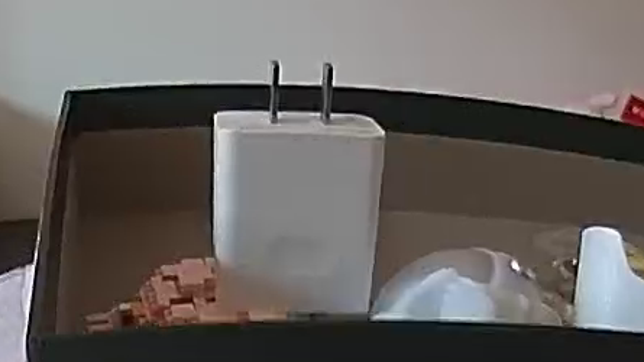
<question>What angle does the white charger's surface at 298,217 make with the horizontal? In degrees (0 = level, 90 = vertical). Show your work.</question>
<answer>Normal (right, down, forward): x=0.15, y=0.28, z=-0.95
Up: x=0.09, y=-0.96, z=-0.26
Result: 90°</answer>
